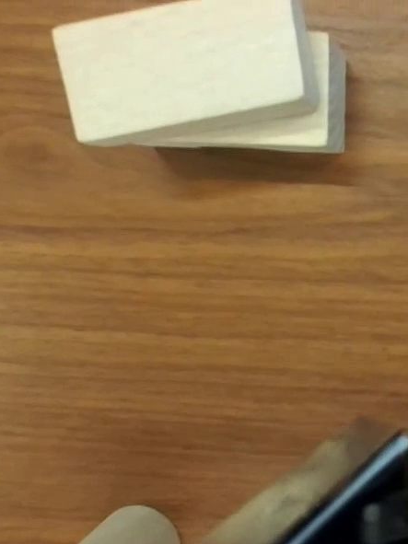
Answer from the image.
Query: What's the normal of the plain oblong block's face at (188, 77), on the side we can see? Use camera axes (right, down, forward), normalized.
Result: (-0.38, 0.11, -0.92)
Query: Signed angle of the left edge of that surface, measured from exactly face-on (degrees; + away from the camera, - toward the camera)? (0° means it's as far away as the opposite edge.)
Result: 23
